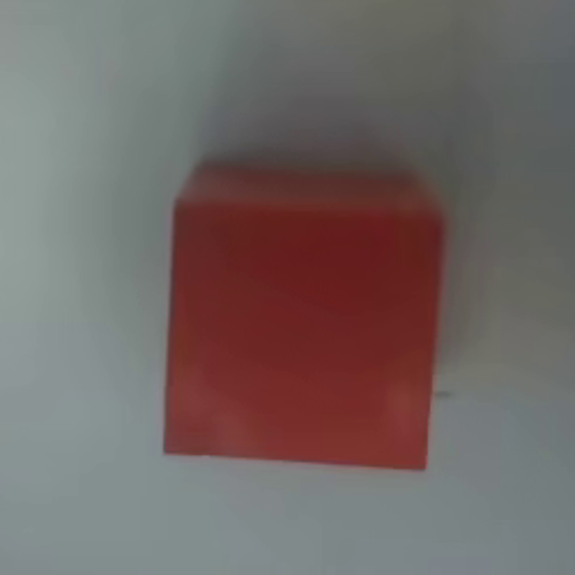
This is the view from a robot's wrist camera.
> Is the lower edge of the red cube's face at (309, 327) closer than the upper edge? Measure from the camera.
nope
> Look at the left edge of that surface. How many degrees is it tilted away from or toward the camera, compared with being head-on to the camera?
3 deg toward
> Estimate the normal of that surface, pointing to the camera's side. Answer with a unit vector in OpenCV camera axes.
x=0.03, y=0.24, z=-0.97
